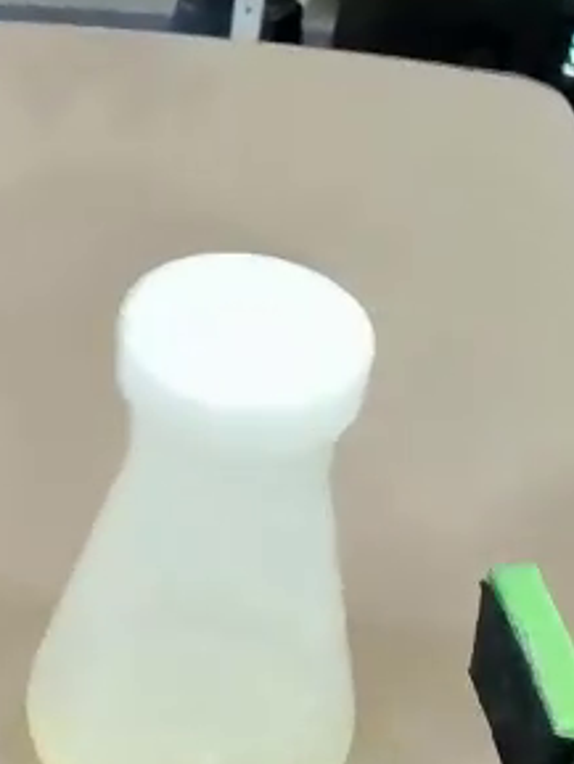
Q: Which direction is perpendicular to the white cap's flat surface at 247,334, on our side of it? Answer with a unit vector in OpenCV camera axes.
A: [0.16, -0.75, -0.65]
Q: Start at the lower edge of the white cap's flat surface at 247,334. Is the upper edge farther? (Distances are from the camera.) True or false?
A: true
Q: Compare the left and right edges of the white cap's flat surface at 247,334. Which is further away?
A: right
